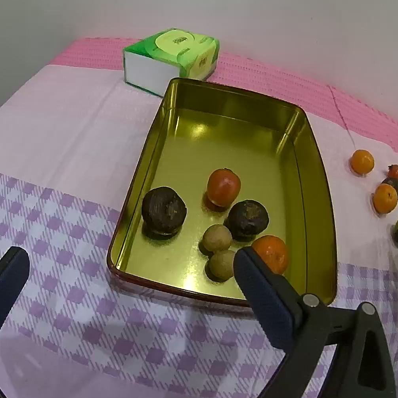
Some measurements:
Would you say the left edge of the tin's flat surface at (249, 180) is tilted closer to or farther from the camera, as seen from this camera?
closer
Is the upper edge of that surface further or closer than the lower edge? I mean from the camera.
further
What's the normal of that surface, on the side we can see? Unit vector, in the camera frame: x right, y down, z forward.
x=0.19, y=-0.51, z=-0.84
